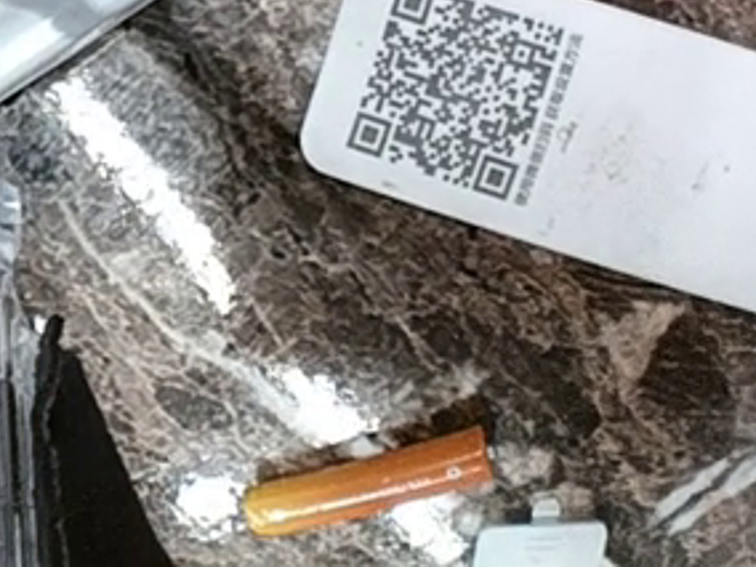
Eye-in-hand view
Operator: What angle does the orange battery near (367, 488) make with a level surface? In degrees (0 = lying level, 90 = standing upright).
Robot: 0°.
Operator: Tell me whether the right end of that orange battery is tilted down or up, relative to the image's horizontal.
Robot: Up.
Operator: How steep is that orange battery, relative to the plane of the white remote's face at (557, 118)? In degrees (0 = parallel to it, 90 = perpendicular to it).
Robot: 1°.
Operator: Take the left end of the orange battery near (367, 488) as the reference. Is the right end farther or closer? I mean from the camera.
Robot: Closer.
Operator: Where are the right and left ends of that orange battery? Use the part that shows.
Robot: (488, 453) and (246, 517)
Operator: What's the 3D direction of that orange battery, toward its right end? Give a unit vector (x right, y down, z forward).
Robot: x=0.94, y=-0.30, z=-0.13
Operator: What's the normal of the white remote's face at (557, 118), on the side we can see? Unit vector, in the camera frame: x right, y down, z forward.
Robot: x=-0.05, y=0.28, z=-0.96
